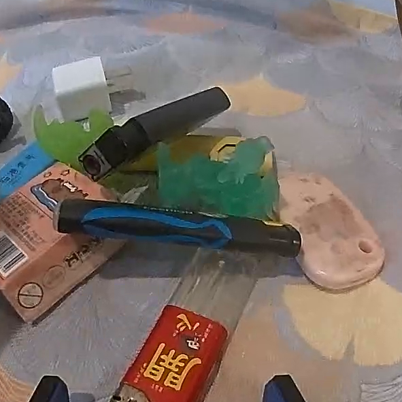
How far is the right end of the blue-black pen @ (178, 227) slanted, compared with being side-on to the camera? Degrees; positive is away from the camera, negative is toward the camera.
6
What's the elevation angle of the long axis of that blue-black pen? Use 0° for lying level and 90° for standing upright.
13°
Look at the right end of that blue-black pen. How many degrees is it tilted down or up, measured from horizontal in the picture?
down by 6°
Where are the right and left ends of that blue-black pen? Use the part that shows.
(301, 242) and (55, 214)
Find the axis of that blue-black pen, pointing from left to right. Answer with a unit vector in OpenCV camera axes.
[0.98, 0.12, 0.15]
